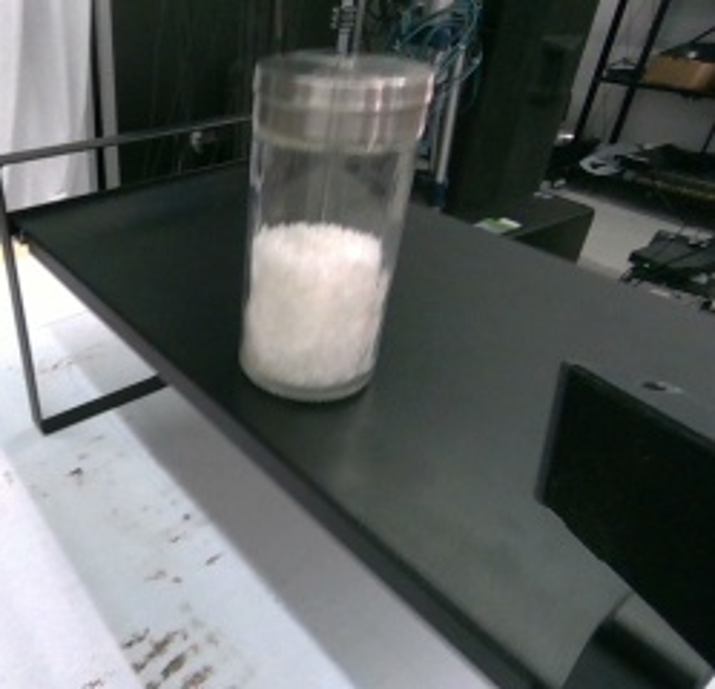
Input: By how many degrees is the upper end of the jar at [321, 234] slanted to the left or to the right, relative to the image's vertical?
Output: 7° right
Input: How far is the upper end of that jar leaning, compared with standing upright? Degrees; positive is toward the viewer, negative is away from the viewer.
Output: 1
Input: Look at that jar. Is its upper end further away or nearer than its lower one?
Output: nearer
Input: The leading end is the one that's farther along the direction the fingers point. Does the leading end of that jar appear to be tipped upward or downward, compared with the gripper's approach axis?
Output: down
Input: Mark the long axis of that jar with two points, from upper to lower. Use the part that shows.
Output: [343, 54] and [300, 399]
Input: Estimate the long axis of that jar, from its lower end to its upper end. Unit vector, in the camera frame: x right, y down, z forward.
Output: x=0.14, y=-0.83, z=-0.53
